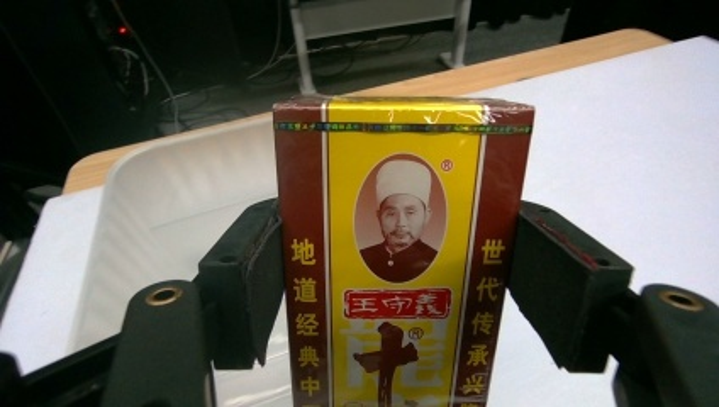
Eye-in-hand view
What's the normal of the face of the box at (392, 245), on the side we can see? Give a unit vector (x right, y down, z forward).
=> (0.00, 0.28, -0.96)
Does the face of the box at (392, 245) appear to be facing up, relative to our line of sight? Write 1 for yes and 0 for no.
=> 0
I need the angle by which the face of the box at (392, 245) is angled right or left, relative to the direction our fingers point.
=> 0 degrees.
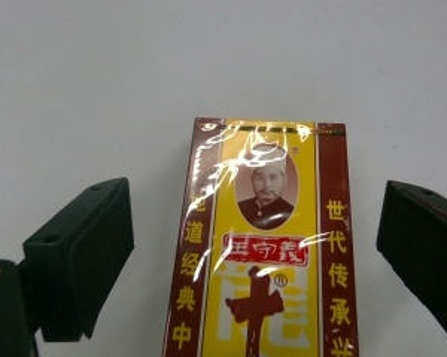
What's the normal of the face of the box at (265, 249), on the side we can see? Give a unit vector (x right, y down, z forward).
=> (-0.05, -0.38, -0.93)
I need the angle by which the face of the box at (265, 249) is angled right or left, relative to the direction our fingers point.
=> Left by 4 degrees.
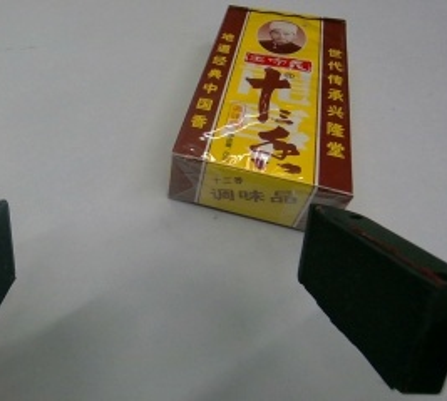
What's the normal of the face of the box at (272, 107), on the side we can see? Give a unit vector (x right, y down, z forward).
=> (0.18, -0.62, -0.77)
